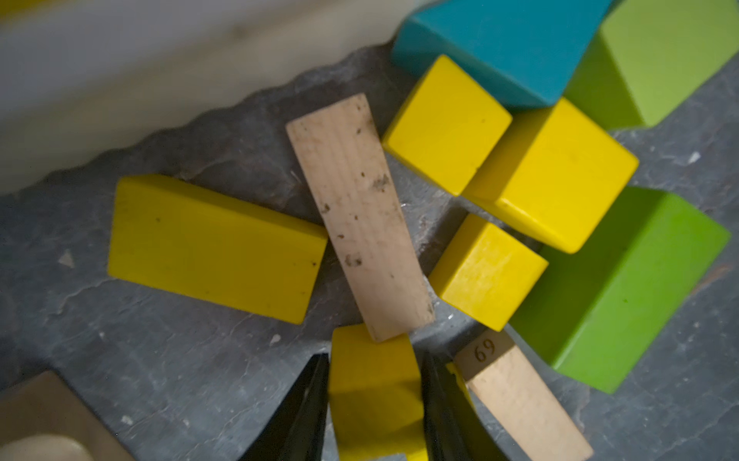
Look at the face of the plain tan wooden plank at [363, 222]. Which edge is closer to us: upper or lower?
Upper
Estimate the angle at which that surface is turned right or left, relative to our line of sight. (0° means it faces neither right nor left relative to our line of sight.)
1 deg right
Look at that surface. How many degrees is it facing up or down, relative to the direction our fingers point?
12 deg up
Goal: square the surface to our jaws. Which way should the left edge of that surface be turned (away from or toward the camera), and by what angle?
Turn it 3 deg away from the camera
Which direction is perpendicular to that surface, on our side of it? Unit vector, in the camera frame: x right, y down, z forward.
(0.04, 0.28, -0.96)
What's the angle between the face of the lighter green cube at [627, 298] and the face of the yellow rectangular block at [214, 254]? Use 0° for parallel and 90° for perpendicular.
1 deg
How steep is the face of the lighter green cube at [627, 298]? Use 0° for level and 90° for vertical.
2 deg
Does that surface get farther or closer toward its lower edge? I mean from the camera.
Farther
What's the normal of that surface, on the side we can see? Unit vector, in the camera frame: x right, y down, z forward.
(0.05, 0.27, -0.96)
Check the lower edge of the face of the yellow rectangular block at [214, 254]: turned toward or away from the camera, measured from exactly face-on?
Away
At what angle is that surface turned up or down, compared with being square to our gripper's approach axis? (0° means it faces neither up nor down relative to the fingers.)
13 deg up
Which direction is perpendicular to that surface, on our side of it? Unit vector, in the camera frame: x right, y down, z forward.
(0.07, 0.26, -0.96)
